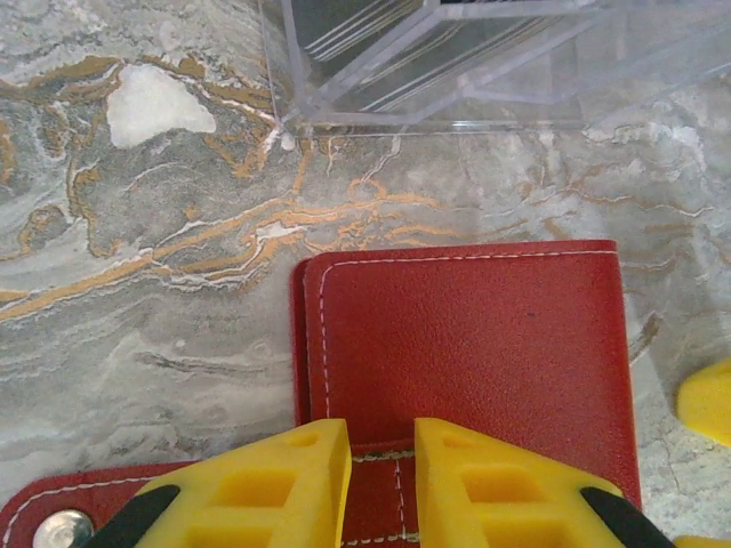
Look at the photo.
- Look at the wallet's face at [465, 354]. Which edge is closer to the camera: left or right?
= the left edge
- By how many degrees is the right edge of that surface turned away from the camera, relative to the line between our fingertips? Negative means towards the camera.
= 8
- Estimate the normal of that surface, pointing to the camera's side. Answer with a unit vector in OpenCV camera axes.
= (0.11, -0.04, -0.99)
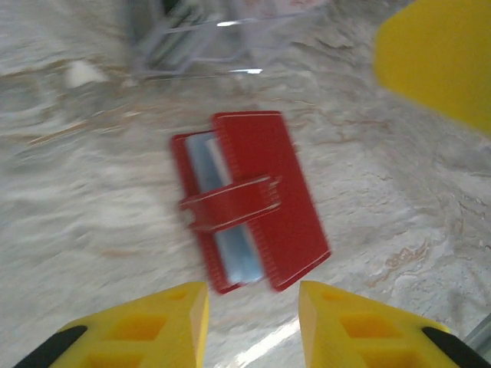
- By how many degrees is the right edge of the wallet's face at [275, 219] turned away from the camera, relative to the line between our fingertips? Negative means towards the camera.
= 41
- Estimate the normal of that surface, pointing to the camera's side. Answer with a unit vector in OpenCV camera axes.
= (0.63, -0.28, -0.72)
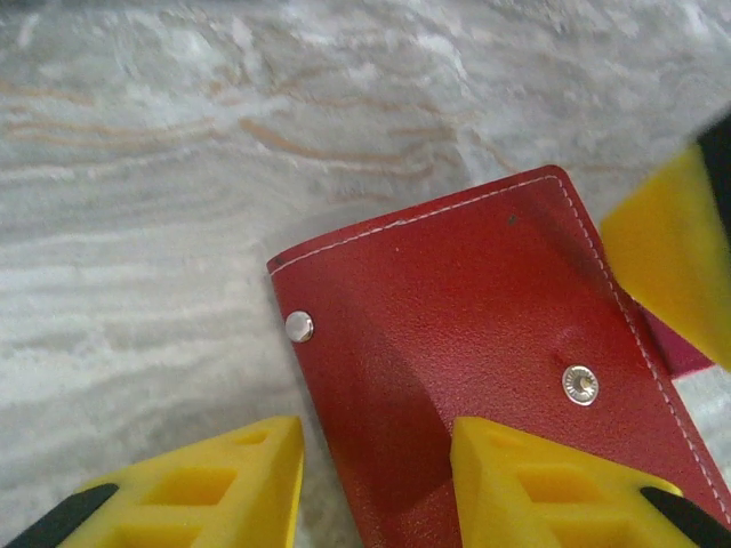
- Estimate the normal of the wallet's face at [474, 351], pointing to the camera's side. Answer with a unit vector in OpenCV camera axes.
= (0.15, -0.23, -0.96)
